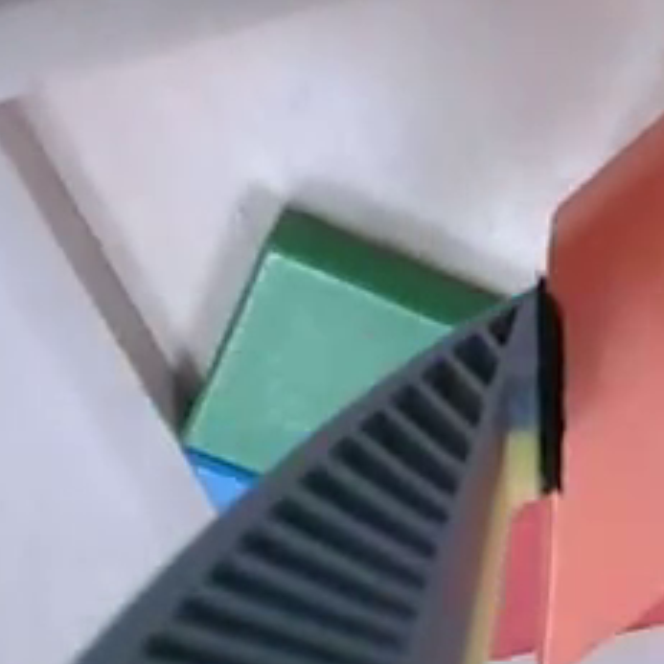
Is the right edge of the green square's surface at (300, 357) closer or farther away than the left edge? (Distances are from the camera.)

closer

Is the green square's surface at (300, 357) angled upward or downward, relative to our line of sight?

downward

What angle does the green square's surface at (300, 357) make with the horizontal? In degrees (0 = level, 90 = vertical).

2 degrees

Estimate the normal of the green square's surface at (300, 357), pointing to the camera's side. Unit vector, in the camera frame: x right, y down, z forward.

(-0.29, 0.55, -0.78)

